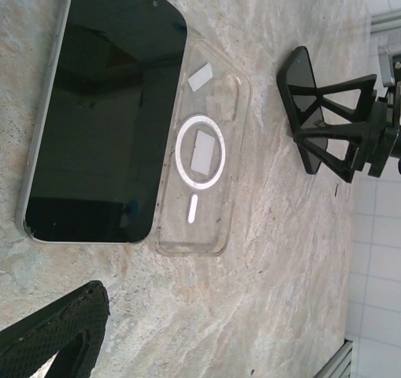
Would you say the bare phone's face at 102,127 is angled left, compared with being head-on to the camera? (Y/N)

N

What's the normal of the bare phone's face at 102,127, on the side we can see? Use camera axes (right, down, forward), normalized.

(0.73, 0.07, -0.68)

